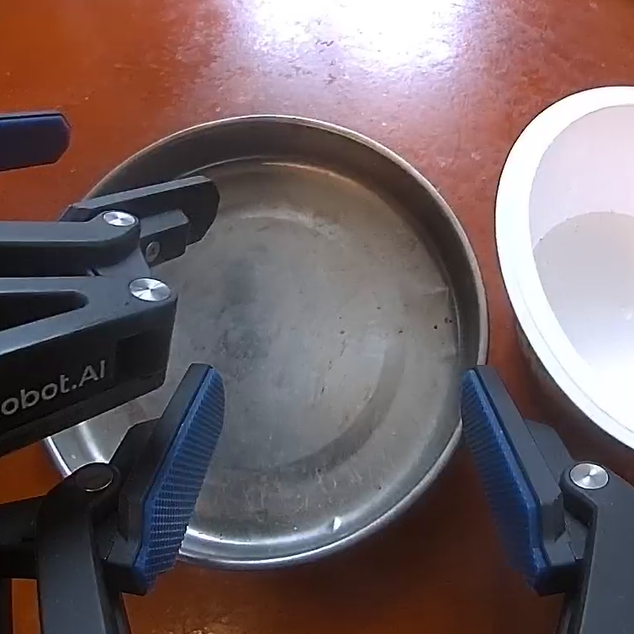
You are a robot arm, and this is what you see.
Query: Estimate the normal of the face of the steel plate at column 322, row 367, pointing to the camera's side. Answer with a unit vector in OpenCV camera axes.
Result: (-0.12, -0.32, -0.94)
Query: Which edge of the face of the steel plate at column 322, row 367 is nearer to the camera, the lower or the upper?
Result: the lower edge
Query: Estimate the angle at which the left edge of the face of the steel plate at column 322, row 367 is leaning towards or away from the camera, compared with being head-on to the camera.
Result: away from the camera by 7 degrees
